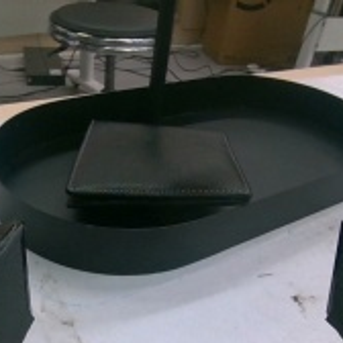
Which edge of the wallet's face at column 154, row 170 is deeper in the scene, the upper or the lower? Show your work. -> Normal (right, down, forward): [0.06, -0.91, -0.41]
Result: Upper
